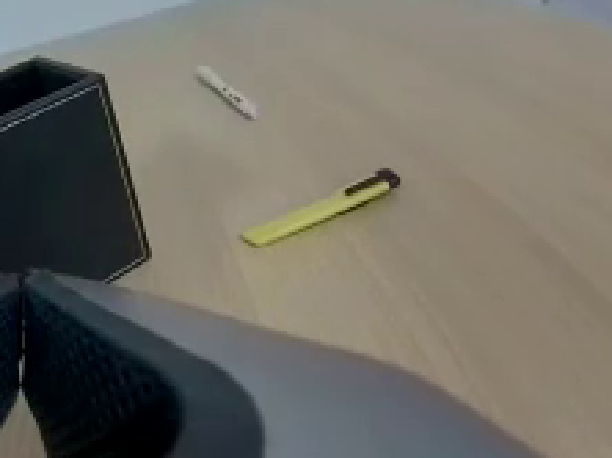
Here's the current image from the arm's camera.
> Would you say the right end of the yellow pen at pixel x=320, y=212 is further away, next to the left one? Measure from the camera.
Yes
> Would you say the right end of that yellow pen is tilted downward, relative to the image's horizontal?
No
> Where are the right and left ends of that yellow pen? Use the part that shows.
x=398, y=175 and x=243, y=244
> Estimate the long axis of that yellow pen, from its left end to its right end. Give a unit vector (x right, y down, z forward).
[0.87, -0.38, 0.32]
